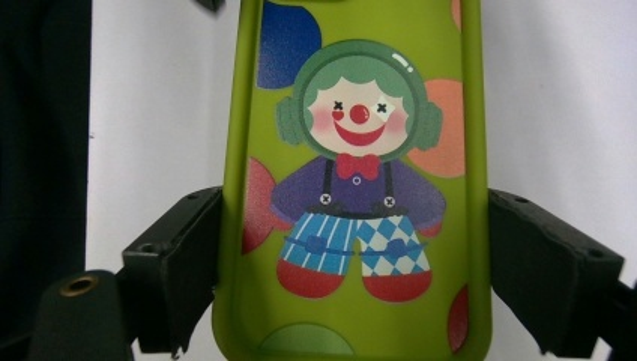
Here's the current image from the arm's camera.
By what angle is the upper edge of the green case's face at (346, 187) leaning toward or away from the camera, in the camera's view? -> 7 degrees away from the camera
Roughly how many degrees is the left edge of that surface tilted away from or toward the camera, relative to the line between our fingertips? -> 1 degree away from the camera
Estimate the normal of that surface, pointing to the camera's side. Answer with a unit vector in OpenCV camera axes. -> x=-0.01, y=-0.13, z=-0.99
